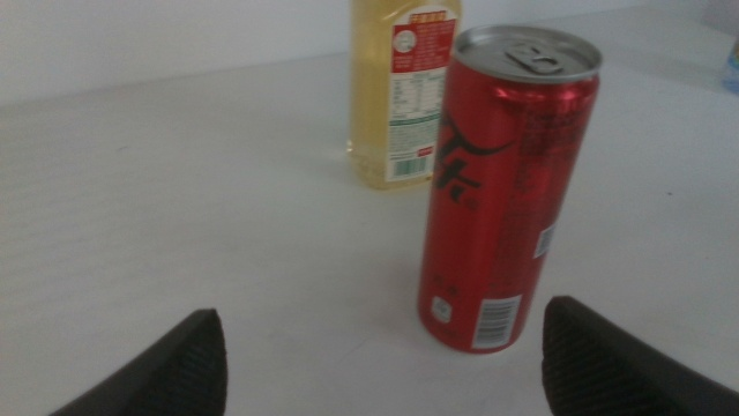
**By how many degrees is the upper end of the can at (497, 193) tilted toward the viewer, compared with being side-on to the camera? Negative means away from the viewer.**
39

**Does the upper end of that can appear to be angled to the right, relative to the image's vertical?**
Yes.

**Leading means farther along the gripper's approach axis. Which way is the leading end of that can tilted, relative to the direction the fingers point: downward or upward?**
Down.

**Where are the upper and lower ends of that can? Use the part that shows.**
(532, 27) and (464, 351)

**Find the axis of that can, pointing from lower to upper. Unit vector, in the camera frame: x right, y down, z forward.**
[0.02, -0.78, -0.62]

